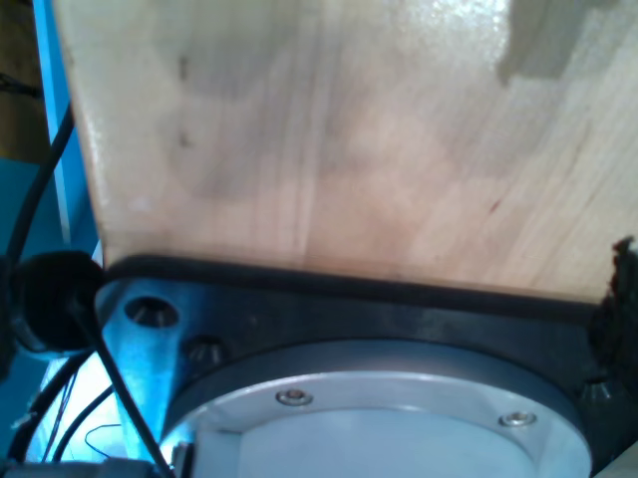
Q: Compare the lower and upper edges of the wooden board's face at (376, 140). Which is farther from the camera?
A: Lower.
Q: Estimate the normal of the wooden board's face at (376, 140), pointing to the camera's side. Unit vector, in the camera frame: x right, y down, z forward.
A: [-0.02, 0.71, -0.70]
